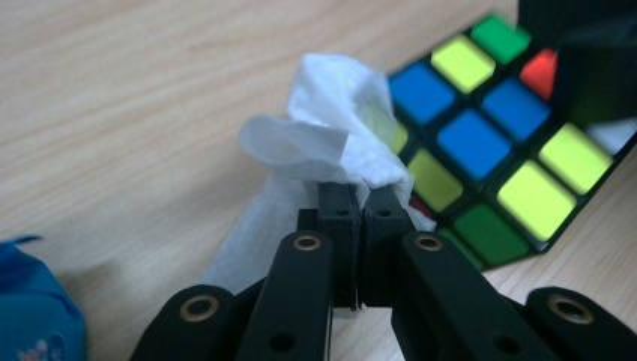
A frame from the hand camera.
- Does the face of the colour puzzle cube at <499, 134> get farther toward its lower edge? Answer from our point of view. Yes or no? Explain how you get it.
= Normal (right, down, forward): (0.09, -0.40, -0.91)
Result: no
